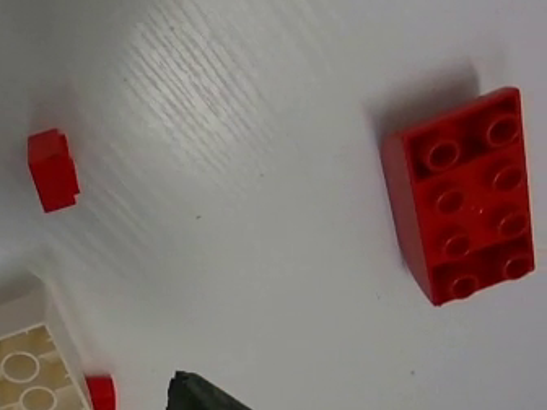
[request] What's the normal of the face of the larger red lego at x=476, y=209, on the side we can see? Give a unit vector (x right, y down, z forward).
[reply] [0.28, 0.39, -0.88]
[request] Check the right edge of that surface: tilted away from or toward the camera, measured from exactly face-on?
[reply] Away
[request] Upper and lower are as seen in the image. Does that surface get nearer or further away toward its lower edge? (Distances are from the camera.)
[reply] Further away
